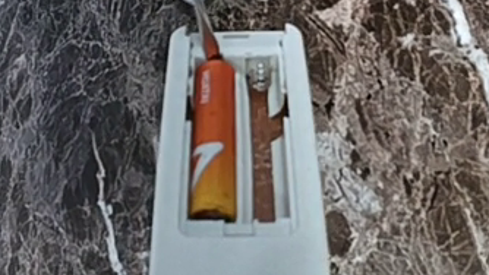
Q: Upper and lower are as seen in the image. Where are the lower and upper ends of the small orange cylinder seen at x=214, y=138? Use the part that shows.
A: x=211, y=220 and x=218, y=56
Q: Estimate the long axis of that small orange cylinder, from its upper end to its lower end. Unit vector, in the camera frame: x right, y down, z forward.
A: [0.00, 0.82, -0.57]
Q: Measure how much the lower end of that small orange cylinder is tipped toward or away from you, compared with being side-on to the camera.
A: 36° toward me
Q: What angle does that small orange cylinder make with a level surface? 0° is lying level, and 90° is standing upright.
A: 24°
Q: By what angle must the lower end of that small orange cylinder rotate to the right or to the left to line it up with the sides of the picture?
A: Turn it 2° to the right
